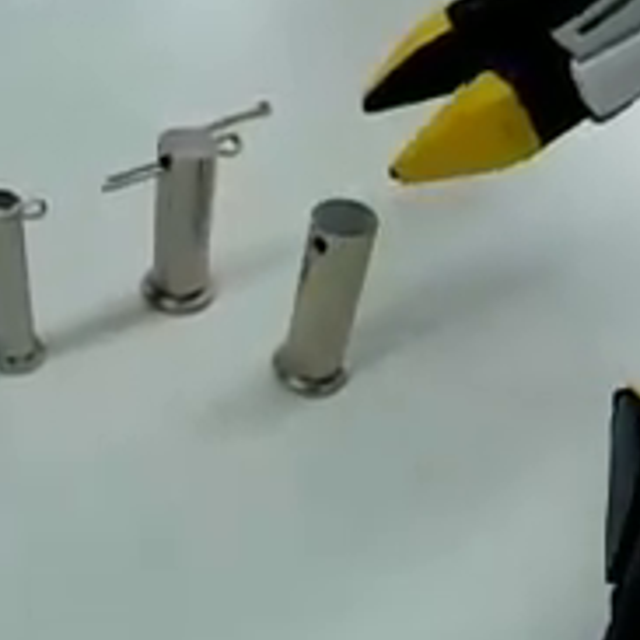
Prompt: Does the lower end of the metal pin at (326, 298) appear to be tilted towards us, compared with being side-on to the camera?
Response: no

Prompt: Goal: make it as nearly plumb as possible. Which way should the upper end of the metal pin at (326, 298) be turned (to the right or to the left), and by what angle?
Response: 0°

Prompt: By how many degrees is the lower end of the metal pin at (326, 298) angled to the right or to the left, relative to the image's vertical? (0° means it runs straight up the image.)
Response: left by 14°

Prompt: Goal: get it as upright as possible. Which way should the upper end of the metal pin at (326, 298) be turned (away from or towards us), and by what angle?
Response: 0°

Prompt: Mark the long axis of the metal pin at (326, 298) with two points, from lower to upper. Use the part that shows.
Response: (301, 395) and (349, 199)

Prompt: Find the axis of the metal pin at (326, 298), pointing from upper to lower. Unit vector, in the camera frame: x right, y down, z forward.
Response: x=-0.16, y=0.71, z=0.68

